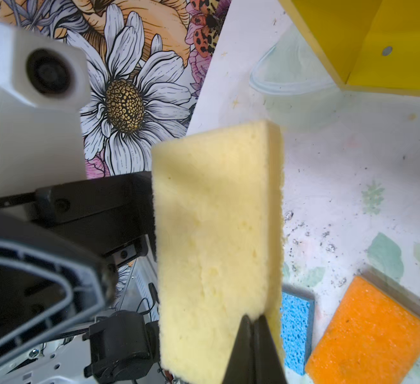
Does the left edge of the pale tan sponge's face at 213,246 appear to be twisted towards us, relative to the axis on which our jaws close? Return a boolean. False
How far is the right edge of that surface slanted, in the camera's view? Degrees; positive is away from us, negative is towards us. -39
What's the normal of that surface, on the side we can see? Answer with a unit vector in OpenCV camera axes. x=-0.64, y=-0.01, z=-0.77
